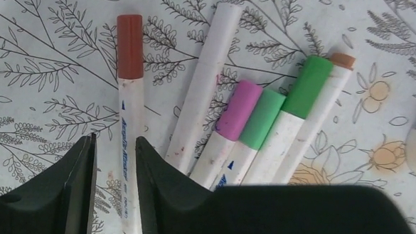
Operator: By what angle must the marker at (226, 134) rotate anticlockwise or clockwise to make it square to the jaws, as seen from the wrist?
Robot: Turn it anticlockwise by 30 degrees
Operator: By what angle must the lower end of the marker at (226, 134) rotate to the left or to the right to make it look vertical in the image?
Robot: Turn it right by 29 degrees
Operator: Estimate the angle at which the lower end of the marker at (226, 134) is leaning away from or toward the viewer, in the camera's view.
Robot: Away by 7 degrees
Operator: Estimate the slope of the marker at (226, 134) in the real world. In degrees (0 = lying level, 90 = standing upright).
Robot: 1 degree
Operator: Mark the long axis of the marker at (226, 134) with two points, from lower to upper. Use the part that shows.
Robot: (198, 184) and (253, 82)
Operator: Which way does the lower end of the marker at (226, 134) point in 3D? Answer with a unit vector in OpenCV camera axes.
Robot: [-0.46, 0.89, 0.09]
